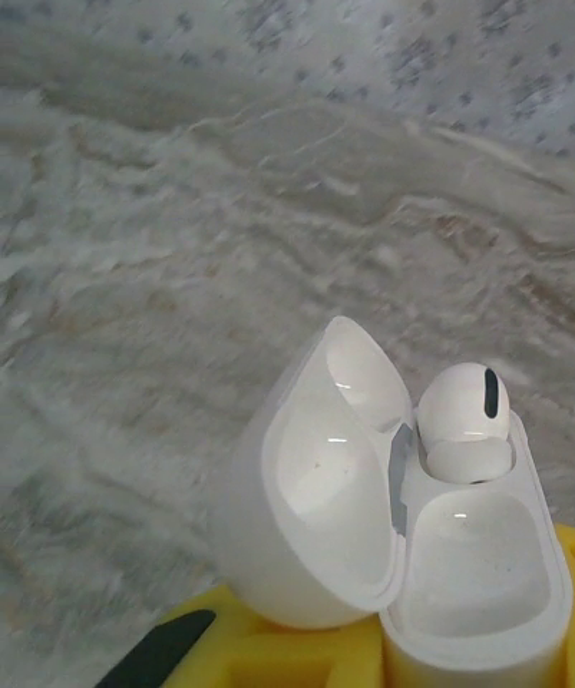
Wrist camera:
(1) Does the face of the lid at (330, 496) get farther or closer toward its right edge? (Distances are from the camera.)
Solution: Farther
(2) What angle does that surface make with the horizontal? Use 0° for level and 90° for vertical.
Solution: 30°
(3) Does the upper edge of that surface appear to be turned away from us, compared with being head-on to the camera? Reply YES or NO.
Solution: YES
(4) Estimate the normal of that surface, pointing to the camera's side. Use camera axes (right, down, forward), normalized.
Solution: x=0.60, y=-0.53, z=-0.60
